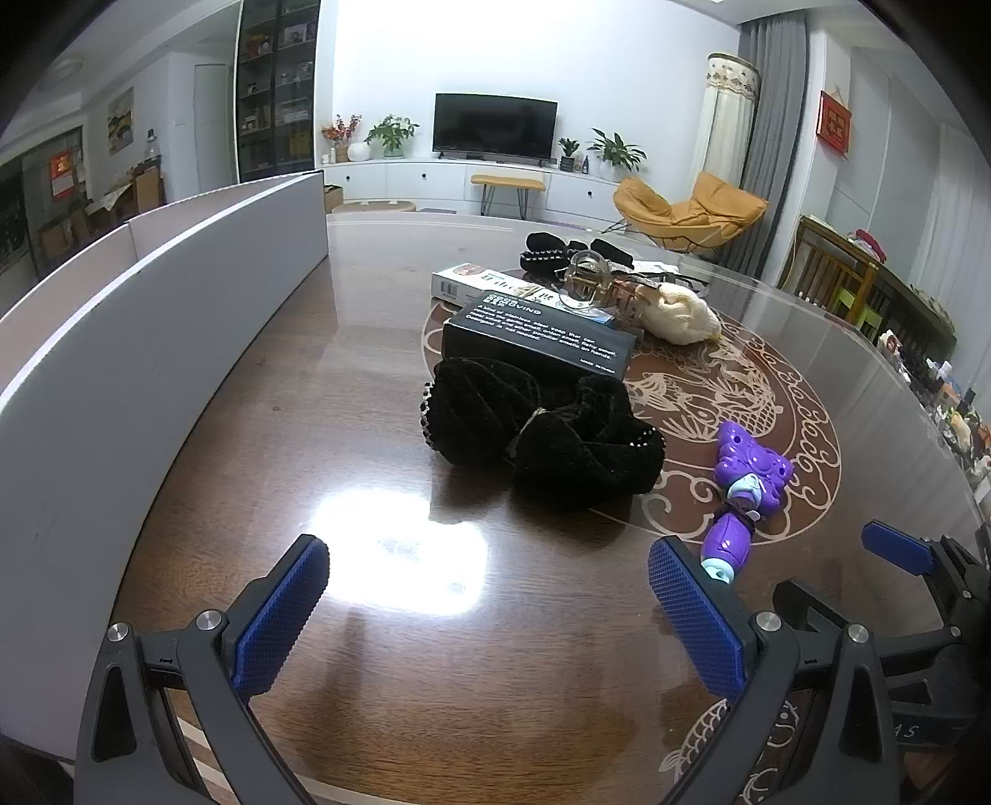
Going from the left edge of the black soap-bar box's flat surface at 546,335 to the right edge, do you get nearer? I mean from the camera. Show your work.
Normal (right, down, forward): [0.09, -0.75, -0.66]
Result: No.

